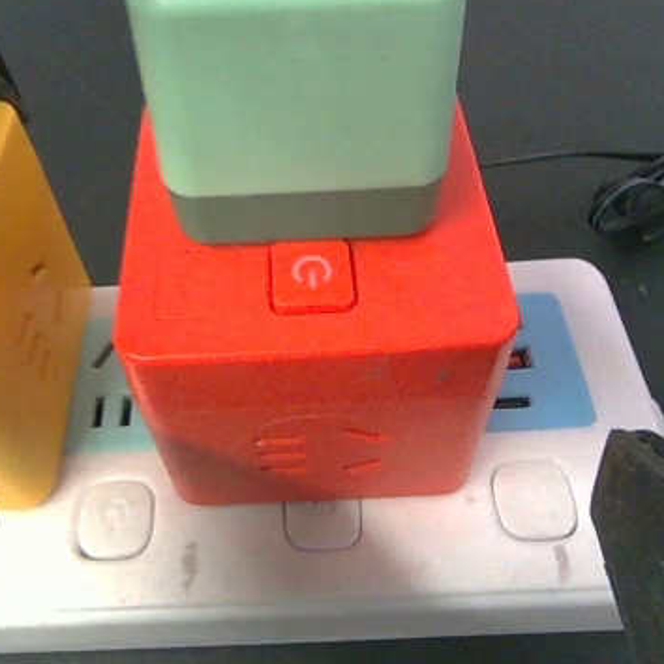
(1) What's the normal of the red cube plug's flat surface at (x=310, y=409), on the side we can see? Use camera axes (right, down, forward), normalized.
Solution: (0.07, 0.84, -0.54)
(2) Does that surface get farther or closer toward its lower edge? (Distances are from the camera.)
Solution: Farther.
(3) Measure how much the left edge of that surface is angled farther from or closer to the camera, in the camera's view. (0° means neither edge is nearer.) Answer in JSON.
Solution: {"direction": "closer", "degrees": 7}
